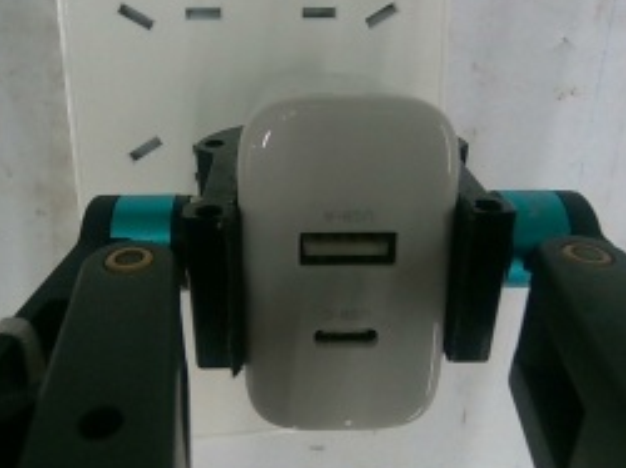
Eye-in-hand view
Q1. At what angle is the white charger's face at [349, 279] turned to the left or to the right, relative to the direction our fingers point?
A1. 1° right

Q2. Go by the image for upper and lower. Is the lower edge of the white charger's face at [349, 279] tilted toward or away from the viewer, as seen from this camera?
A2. Away

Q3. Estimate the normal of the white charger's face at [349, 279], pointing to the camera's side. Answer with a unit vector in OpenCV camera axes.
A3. x=0.07, y=0.33, z=-0.94

